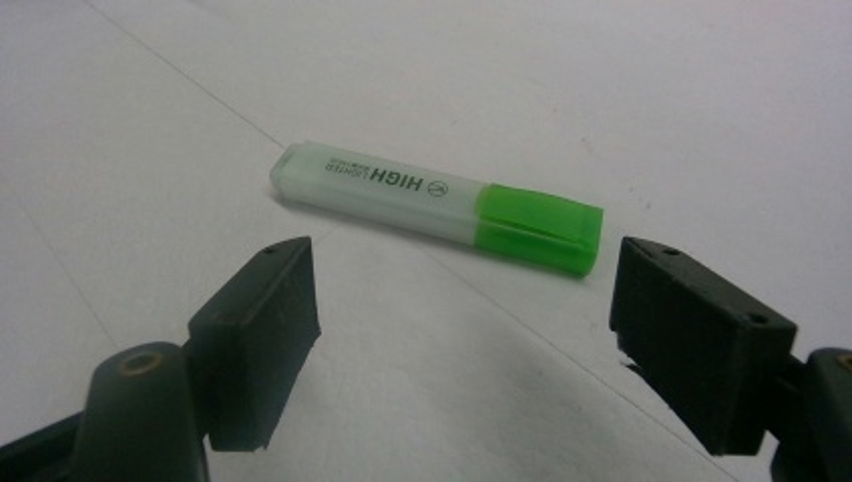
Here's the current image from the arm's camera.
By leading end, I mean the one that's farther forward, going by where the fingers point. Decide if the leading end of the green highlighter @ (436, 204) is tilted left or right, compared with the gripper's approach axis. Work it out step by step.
Ends: left (273, 164); right (599, 245)
Axis, right to left (right, down, forward): [-0.94, -0.26, 0.23]
Fingers: [-0.01, -0.31, 0.95]
Result: Left.
